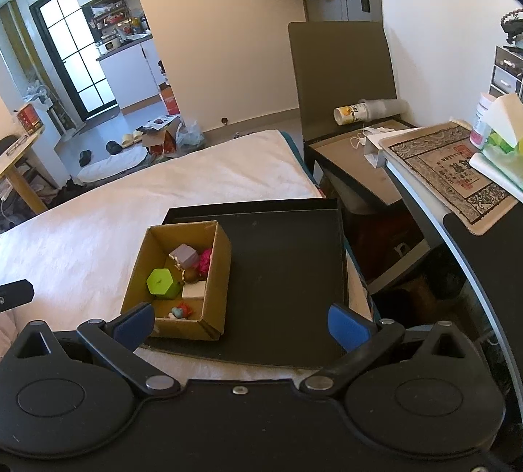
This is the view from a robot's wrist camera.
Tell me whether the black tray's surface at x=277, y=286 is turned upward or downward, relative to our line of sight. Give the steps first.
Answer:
Normal (right, down, forward): x=-0.17, y=-0.61, z=-0.78
Result: up
